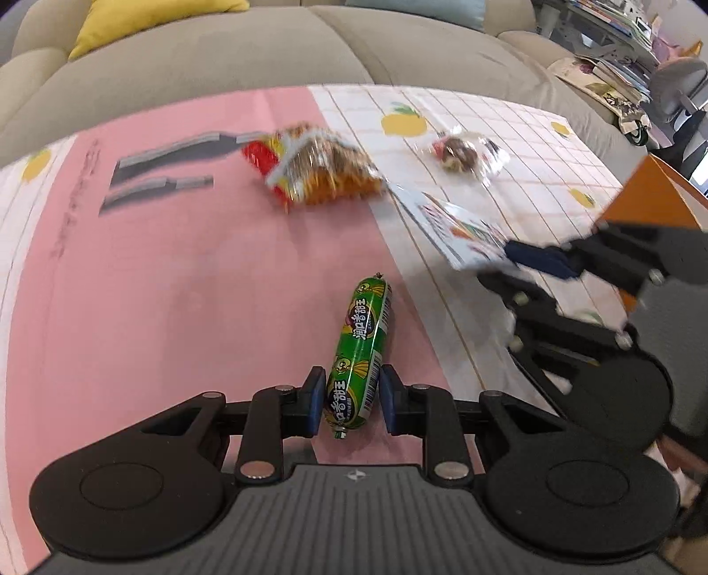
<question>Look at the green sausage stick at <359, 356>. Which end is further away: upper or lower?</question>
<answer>Upper.</answer>
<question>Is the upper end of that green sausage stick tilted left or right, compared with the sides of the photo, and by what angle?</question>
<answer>13 degrees right.</answer>
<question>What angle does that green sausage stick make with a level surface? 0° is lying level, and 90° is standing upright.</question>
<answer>1 degree.</answer>
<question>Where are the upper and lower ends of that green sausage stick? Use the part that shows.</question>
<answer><377, 272> and <339, 438></answer>
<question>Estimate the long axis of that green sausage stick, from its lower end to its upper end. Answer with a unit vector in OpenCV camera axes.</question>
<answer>[0.21, -0.83, 0.52]</answer>
